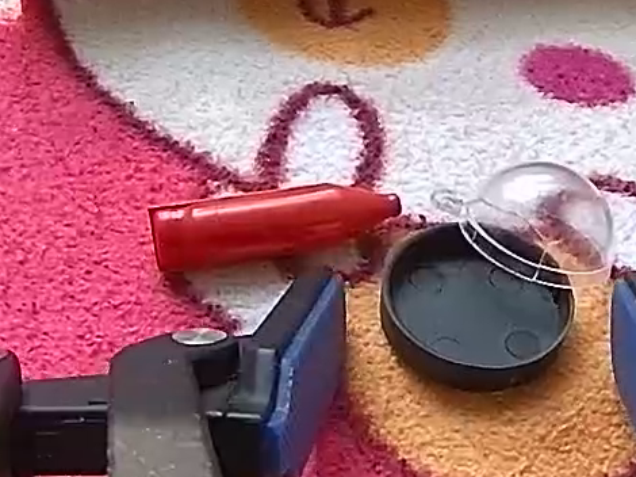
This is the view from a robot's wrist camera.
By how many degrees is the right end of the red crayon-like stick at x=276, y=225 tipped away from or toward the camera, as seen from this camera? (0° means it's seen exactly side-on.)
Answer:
away by 7°
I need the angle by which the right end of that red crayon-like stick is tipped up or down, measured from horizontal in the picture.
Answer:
up by 8°
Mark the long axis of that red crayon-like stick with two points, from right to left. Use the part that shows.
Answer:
x=401, y=206 and x=152, y=242
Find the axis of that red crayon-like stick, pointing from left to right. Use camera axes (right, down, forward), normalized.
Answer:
(0.97, -0.16, 0.16)
